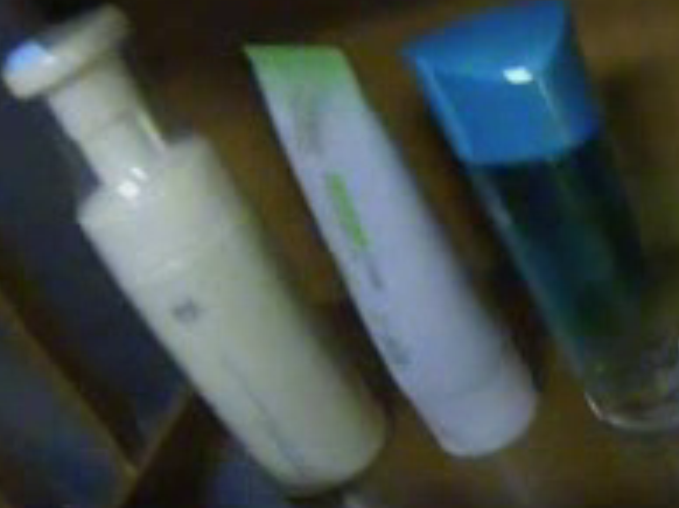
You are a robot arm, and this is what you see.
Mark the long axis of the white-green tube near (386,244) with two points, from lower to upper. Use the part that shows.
(502,452) and (287,34)
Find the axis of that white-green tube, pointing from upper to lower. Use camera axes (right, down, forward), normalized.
[0.44, 0.82, 0.37]
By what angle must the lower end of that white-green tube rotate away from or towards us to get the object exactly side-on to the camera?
Turn it 23° towards us.
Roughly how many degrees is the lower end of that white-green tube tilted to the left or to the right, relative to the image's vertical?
27° right.
